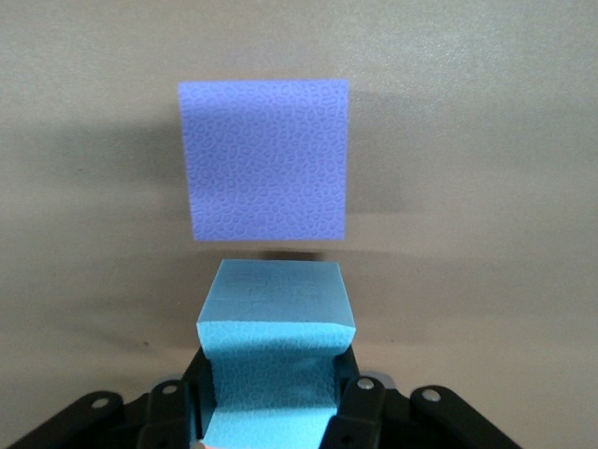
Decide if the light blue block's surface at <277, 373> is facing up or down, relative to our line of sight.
down

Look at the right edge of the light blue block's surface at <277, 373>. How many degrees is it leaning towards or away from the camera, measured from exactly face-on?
towards by 4°

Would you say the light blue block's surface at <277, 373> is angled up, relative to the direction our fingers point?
no

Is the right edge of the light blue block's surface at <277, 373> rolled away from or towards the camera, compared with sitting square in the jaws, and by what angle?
0°

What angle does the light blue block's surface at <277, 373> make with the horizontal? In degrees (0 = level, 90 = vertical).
3°

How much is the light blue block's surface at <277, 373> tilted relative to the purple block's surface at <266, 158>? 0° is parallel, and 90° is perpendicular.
4°

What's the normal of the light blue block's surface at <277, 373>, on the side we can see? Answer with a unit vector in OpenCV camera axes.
[0.00, 0.28, -0.96]

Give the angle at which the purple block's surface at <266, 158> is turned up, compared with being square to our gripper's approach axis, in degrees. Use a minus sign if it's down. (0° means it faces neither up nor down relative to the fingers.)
-13

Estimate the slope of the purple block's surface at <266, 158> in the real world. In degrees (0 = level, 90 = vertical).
1°

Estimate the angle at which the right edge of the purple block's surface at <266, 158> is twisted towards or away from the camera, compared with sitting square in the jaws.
towards by 2°

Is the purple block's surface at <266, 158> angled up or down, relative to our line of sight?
down

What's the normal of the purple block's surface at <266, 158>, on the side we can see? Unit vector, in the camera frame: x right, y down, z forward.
[-0.04, 0.33, -0.94]

